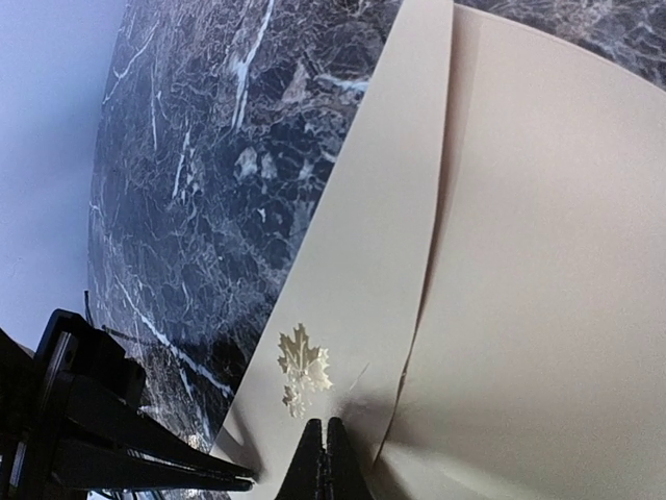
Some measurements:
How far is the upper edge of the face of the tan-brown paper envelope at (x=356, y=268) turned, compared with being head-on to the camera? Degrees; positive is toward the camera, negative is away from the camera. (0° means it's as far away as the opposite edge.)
3

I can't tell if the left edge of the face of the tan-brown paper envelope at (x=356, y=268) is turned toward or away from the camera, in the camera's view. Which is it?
away

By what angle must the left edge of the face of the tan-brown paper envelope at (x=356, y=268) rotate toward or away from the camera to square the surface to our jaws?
turn it toward the camera by 47 deg

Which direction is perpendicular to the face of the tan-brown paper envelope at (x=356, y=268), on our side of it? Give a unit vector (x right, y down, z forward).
x=-0.71, y=0.00, z=-0.70

